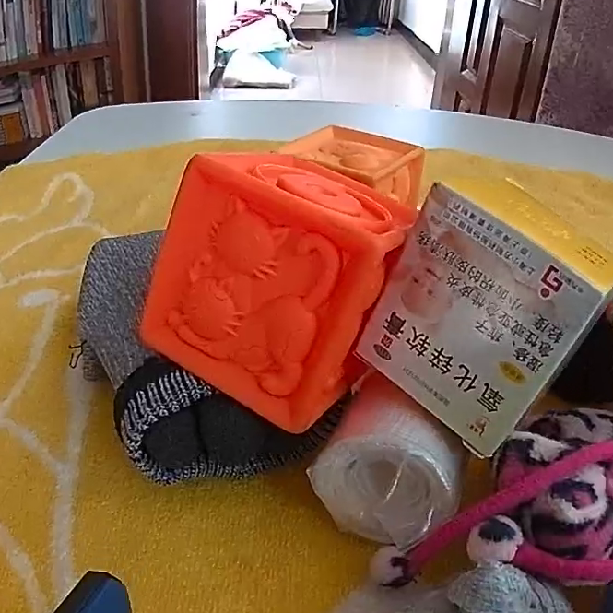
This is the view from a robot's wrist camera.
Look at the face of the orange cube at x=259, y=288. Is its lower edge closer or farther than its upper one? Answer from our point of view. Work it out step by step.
Normal (right, down, forward): (-0.39, 0.23, -0.89)
Result: Farther
